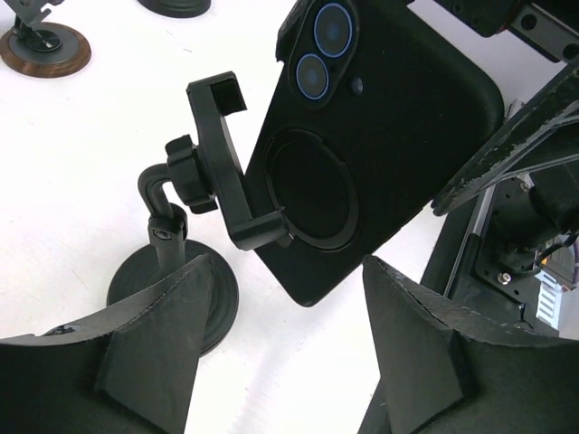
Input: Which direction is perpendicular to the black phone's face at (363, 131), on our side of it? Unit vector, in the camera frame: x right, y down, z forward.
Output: x=-0.70, y=0.42, z=-0.57
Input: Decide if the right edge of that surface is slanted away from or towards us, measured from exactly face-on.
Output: towards us
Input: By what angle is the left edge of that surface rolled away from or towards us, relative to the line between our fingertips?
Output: 44 degrees away from us
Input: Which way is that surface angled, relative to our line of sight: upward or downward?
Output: downward
